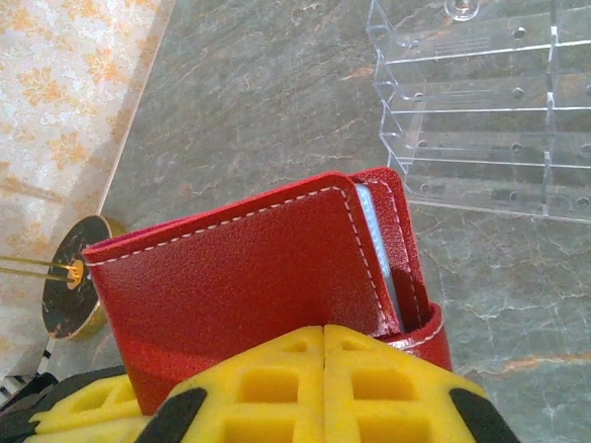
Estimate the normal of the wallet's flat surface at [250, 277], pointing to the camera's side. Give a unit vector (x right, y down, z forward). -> [-0.12, 0.29, -0.95]
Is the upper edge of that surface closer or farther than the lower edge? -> Closer.
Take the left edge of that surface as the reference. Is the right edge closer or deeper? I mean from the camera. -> Closer.
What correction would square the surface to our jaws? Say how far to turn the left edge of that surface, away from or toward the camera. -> Turn it 2° toward the camera.
